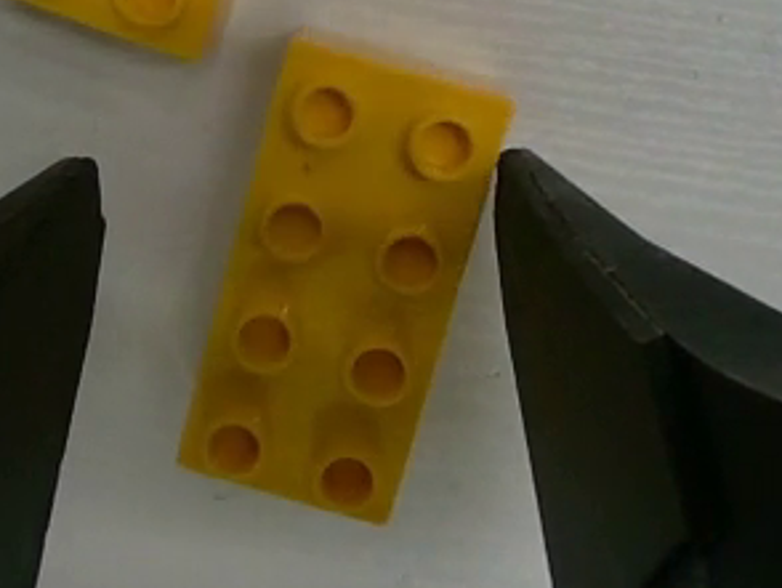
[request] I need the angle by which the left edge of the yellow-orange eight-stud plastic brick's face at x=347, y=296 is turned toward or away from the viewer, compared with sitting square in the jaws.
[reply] 5 degrees away.
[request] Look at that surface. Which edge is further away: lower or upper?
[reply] Lower.
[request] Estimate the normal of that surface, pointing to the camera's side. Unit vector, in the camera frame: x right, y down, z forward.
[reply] (-0.04, 0.31, -0.95)
